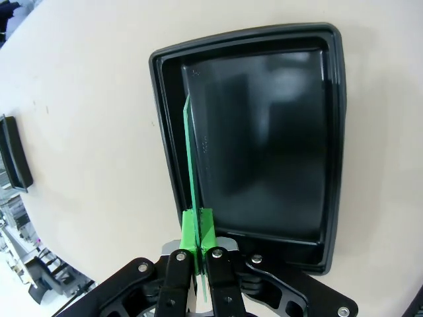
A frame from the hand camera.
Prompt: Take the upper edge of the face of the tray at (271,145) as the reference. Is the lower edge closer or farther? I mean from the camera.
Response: Farther

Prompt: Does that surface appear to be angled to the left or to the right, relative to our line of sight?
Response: Left

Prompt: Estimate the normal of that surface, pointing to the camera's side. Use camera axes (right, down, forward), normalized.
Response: [-0.44, 0.33, -0.84]

